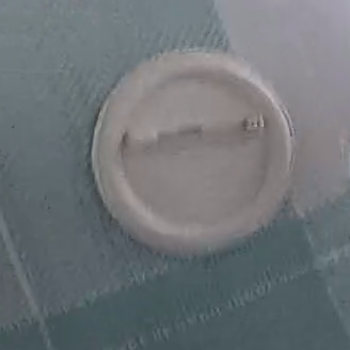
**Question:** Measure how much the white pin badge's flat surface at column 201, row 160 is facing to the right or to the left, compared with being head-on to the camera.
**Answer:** 13 degrees to the right

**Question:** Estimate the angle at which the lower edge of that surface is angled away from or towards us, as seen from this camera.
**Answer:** 1 degree away from us

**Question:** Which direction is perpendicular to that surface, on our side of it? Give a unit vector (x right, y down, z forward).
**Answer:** (0.19, 0.04, -0.98)

